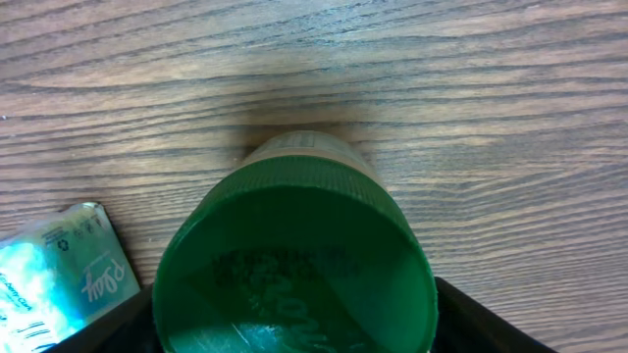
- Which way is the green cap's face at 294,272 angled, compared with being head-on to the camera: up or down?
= down
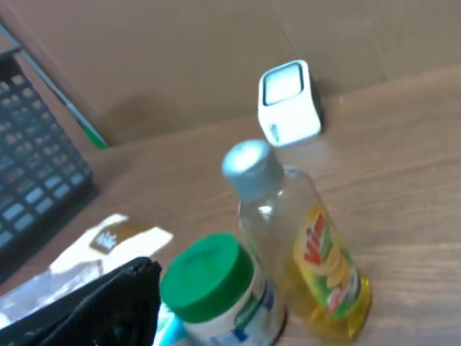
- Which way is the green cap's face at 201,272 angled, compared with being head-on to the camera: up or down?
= up
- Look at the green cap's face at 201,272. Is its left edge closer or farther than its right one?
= farther
